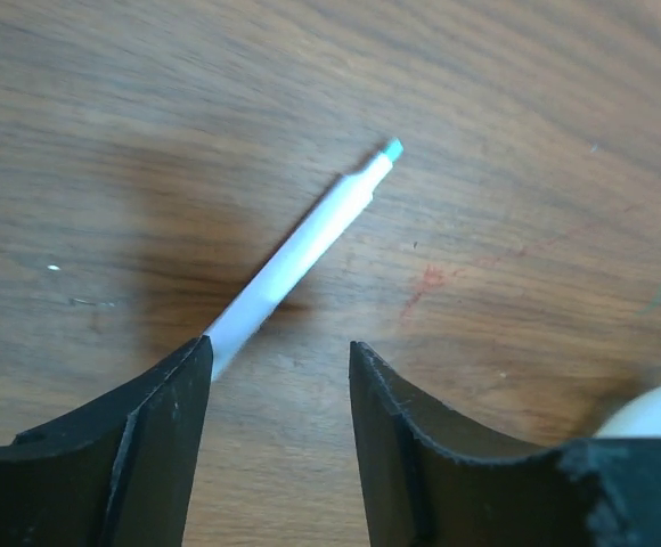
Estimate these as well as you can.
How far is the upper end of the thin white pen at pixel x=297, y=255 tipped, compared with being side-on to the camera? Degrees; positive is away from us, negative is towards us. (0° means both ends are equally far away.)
-2
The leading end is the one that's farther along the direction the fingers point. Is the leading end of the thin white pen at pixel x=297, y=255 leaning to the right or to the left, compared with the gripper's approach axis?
Right
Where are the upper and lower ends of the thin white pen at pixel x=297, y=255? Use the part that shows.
x=397, y=139 and x=199, y=368
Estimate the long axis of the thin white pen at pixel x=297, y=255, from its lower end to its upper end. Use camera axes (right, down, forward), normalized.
(0.66, -0.75, -0.02)
